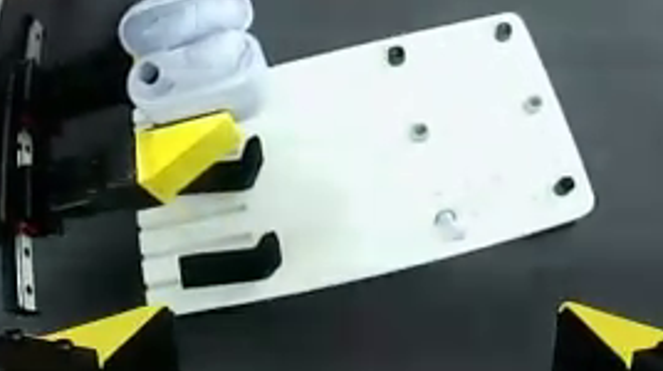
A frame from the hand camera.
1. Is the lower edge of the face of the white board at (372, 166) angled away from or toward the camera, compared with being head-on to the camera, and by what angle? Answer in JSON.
{"direction": "toward", "degrees": 20}
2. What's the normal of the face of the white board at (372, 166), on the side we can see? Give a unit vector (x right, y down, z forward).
[-0.14, -0.30, -0.94]
